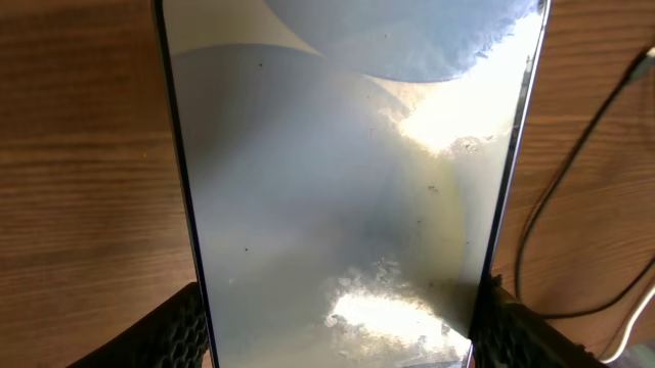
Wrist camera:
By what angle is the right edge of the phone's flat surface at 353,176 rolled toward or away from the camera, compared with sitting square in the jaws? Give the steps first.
Normal (right, down, forward): [0.01, 0.35, -0.94]
Line between the fingertips: [1.00, 0.01, 0.00]
Result: 1 degree away
